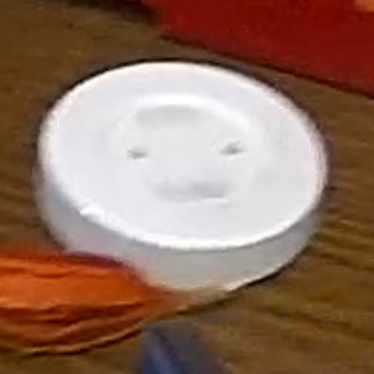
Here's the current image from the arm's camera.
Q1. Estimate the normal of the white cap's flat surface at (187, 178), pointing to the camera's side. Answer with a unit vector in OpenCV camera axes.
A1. [0.12, -0.73, -0.67]

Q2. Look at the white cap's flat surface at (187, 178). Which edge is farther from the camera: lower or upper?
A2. upper

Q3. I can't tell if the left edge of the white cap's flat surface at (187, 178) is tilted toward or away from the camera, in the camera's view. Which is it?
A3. toward

